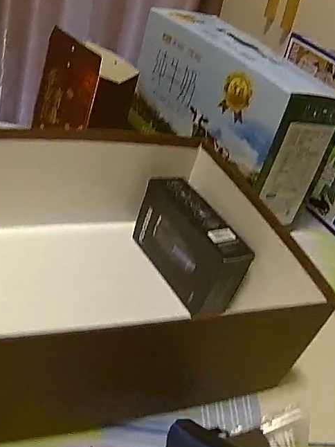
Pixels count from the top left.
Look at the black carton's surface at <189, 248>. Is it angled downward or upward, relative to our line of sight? Down
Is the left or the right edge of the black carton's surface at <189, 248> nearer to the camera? Right
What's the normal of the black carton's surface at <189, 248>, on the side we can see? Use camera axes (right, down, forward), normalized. [-0.76, 0.12, -0.64]
